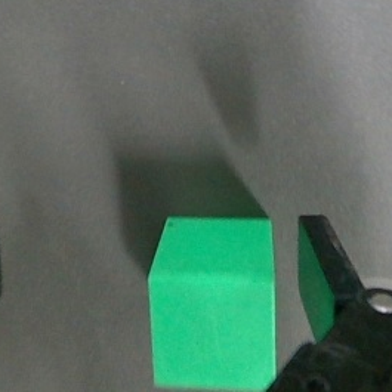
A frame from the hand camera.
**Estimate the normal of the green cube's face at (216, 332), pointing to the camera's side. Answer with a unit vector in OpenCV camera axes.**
[-0.09, 0.35, -0.93]

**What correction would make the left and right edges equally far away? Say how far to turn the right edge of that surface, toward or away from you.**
Turn it 4 degrees away from me

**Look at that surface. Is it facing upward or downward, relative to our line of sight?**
Downward

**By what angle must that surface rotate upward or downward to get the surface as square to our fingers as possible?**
Turn it 1 degree upward

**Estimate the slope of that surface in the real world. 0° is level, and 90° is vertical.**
3 degrees

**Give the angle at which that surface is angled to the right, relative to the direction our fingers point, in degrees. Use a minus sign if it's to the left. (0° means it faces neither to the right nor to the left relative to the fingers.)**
-6

